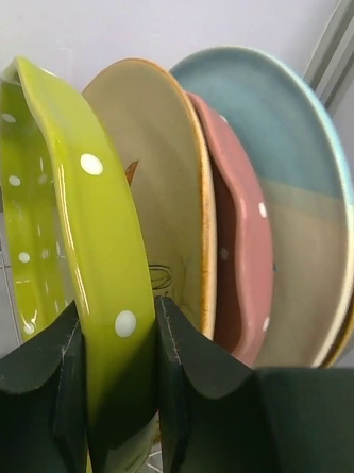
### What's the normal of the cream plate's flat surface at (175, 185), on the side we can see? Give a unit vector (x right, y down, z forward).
[-0.82, 0.00, -0.57]

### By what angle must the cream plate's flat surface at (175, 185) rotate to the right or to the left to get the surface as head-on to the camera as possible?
turn it to the right by 55 degrees

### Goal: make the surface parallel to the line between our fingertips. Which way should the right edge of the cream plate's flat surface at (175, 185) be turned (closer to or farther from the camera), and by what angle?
turn it farther from the camera by 61 degrees

